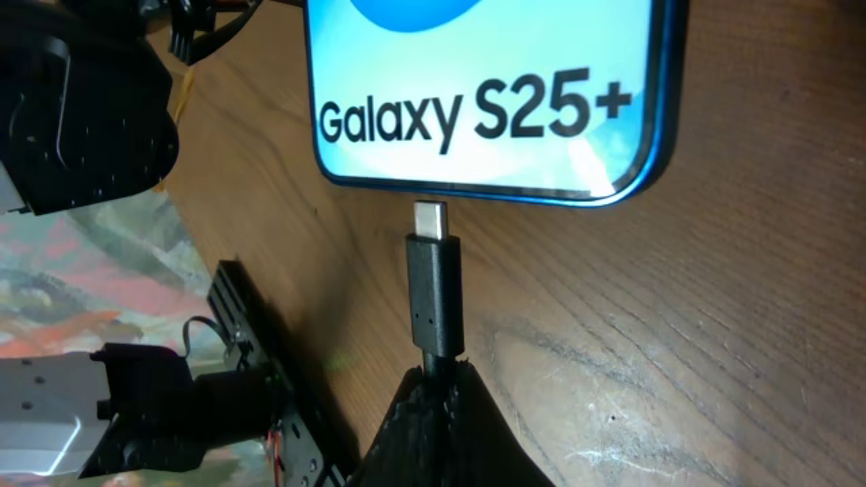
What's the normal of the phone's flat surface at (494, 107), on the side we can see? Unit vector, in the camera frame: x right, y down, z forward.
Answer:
x=-0.65, y=0.19, z=-0.73
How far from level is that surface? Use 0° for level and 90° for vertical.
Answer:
16 degrees
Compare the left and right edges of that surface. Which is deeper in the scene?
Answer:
the left edge
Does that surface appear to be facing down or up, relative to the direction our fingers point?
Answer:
up
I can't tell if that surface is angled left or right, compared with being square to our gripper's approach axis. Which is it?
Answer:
left
